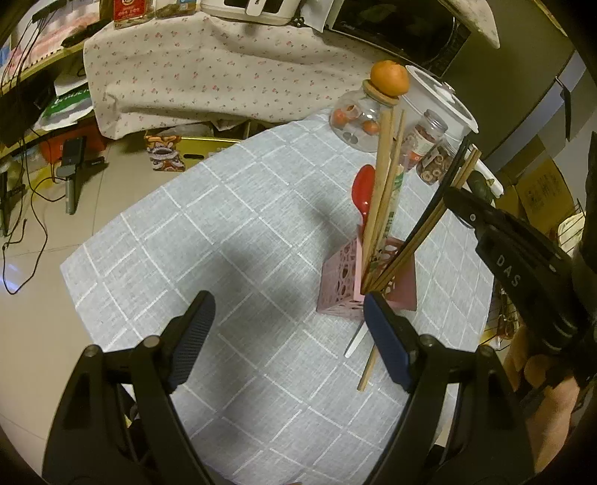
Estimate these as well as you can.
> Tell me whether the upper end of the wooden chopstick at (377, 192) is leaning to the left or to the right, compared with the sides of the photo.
Right
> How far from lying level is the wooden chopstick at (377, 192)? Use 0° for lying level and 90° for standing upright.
56 deg
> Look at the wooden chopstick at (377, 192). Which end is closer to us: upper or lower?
Upper
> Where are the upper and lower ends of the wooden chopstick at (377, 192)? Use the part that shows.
(389, 108) and (358, 276)
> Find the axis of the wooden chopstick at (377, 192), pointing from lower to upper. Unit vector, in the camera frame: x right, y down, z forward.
x=0.04, y=-0.82, z=-0.57
